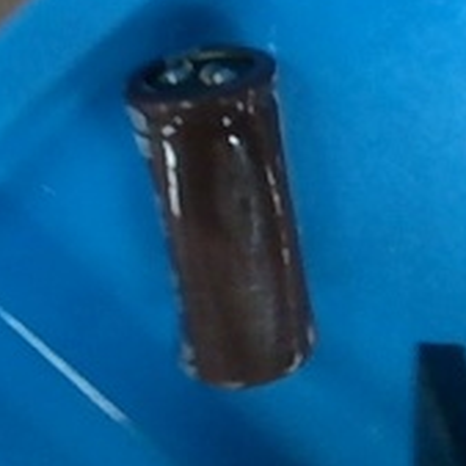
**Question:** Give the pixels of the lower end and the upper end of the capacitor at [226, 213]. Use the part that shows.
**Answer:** [264, 385] and [190, 50]

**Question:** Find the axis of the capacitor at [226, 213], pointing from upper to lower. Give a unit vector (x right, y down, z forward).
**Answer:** x=0.19, y=0.86, z=0.47

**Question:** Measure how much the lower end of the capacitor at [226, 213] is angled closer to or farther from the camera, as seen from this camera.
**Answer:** Farther by 28 deg.

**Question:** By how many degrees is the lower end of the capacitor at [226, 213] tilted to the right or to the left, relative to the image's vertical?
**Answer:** Right by 13 deg.

